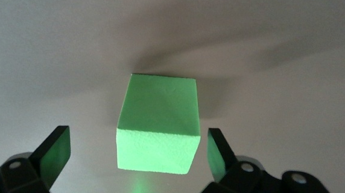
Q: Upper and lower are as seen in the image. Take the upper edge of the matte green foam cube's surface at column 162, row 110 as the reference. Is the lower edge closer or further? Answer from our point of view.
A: closer
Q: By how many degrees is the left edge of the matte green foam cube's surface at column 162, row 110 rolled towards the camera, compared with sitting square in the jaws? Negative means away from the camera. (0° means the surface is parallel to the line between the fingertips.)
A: 5
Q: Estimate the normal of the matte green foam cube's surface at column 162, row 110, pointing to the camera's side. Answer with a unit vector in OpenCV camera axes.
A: [0.12, -0.65, -0.75]
